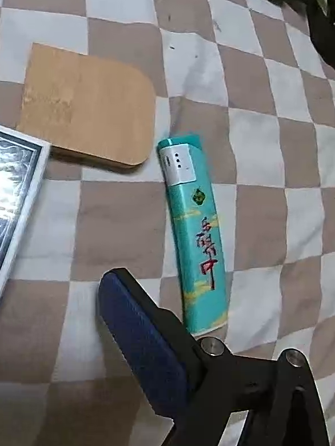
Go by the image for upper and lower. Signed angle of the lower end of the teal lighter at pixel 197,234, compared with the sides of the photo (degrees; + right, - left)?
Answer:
8
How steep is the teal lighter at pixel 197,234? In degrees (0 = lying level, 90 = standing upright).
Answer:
1°
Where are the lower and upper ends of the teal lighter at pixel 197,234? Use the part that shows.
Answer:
205,335 and 176,135
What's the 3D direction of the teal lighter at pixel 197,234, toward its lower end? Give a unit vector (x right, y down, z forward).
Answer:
x=0.19, y=0.98, z=-0.03
